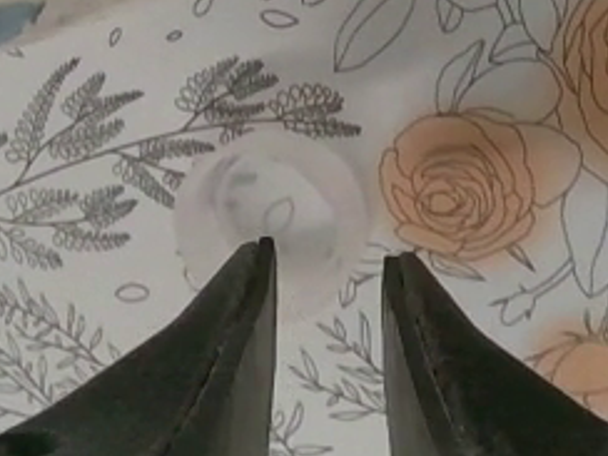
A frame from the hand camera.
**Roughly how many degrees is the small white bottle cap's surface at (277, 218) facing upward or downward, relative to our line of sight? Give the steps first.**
Normal (right, down, forward): (-0.40, 0.37, -0.84)
Result: 24° downward

